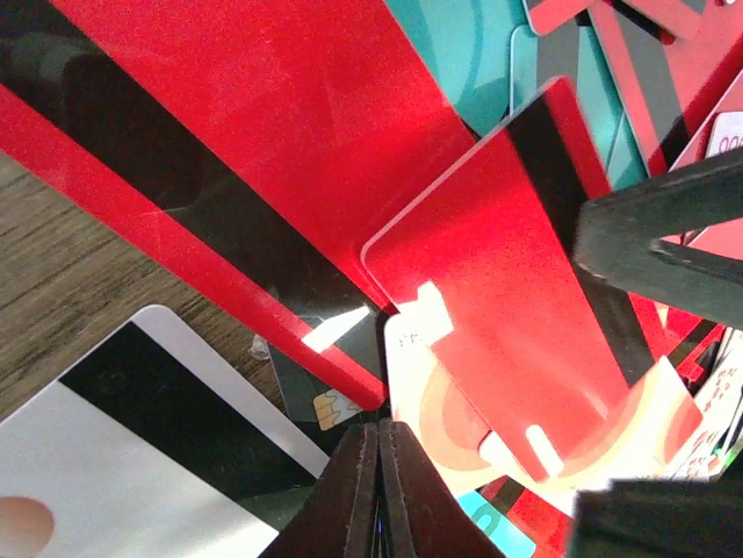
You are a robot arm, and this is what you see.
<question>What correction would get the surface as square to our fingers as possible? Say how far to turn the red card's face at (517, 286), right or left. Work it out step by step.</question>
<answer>Normal (right, down, forward): x=0.39, y=0.28, z=-0.88
Fingers: x=0.01, y=-0.41, z=0.91
Result: Turn it left by 24 degrees</answer>
